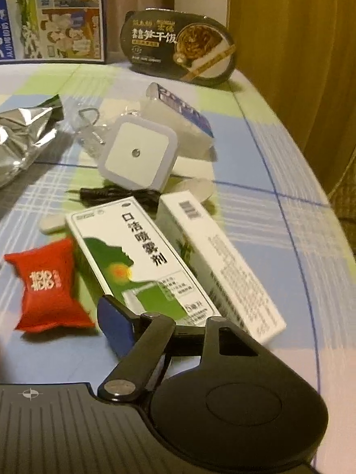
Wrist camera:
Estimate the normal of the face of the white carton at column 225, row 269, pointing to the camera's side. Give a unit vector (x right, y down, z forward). x=0.19, y=-0.67, z=-0.71
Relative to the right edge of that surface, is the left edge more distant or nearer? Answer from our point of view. nearer
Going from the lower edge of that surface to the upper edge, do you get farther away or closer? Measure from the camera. farther away
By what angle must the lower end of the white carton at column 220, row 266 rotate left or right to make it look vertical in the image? turn it left by 34 degrees
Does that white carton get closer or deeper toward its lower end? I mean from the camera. closer
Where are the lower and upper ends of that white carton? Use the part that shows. column 267, row 343 and column 165, row 193
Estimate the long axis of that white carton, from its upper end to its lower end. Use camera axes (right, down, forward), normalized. x=0.50, y=0.68, z=-0.54
